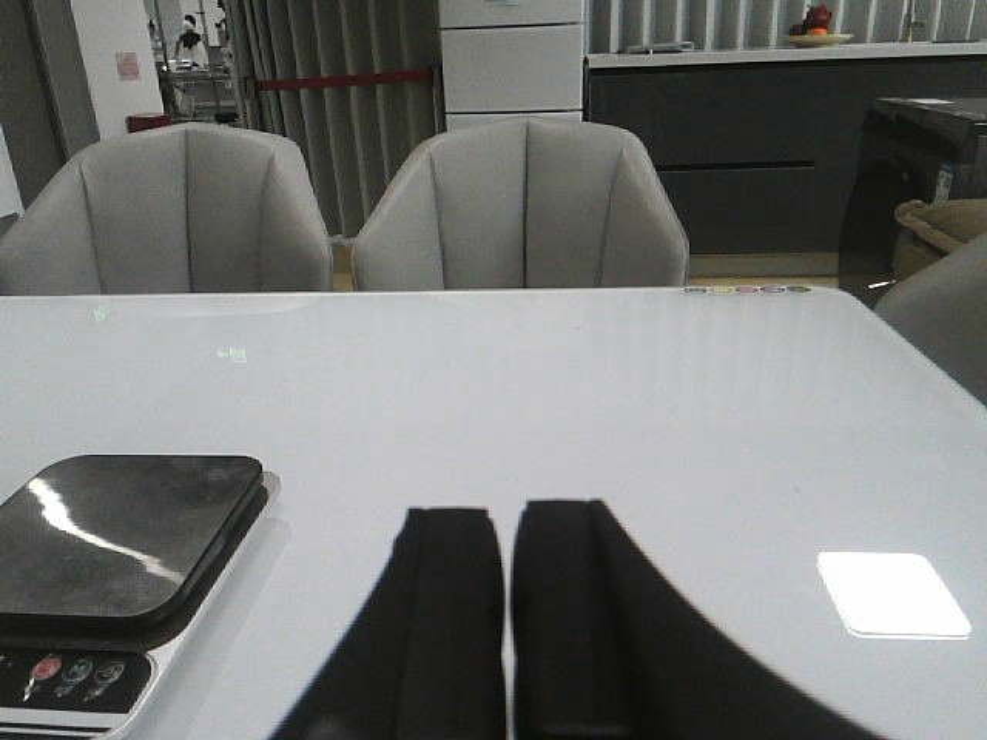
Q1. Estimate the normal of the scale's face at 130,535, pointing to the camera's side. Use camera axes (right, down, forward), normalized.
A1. [-0.04, -0.91, -0.41]

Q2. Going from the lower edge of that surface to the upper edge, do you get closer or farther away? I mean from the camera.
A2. Farther away

